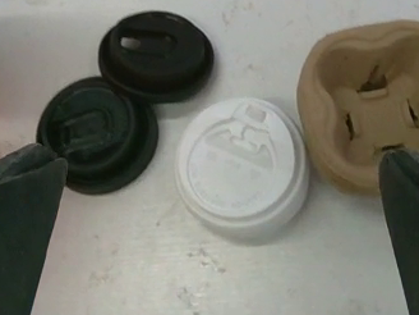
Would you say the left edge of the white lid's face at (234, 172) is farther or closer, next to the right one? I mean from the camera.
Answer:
farther
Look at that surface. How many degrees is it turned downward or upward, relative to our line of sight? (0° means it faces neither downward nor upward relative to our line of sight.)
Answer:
upward by 12°
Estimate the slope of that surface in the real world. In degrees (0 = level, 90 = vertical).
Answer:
7°
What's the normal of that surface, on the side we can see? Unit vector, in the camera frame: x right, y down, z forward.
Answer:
(-0.22, -0.23, -0.95)
